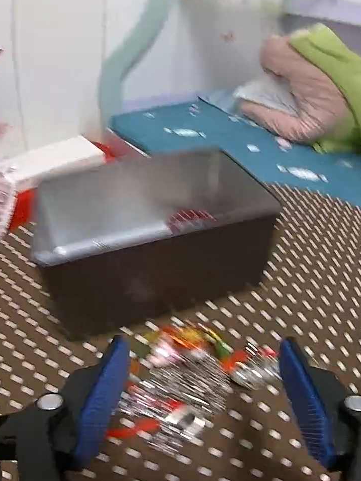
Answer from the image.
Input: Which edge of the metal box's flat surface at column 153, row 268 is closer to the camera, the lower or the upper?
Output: Upper
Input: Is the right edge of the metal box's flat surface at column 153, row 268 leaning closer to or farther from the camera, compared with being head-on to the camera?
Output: Farther
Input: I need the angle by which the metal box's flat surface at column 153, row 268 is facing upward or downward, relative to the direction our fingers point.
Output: Down by 29 deg
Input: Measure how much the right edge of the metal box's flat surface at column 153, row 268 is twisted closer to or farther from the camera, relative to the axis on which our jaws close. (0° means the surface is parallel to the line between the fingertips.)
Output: Farther by 24 deg
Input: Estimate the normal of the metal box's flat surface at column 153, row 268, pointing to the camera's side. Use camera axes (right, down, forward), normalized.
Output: [0.35, 0.60, -0.72]
